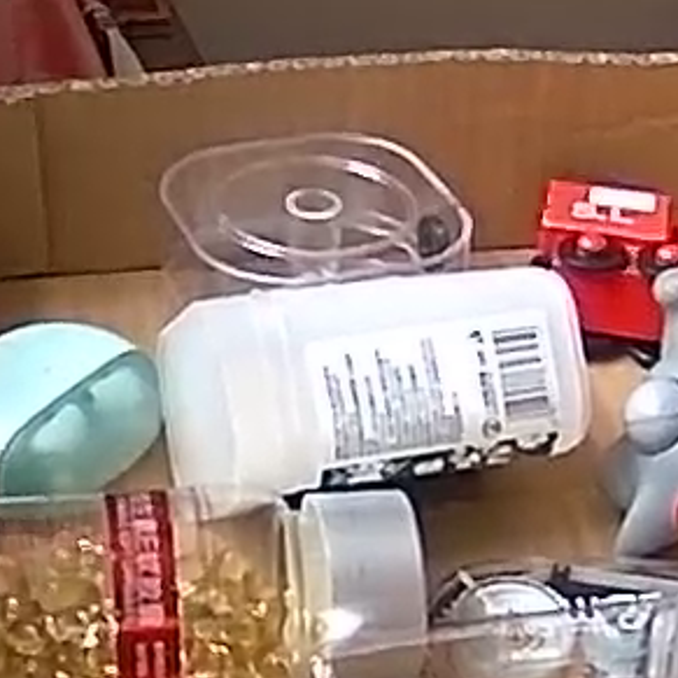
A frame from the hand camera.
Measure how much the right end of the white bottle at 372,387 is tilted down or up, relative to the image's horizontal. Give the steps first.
Ends: right 583,355; left 160,419
Result: Up by 9°.
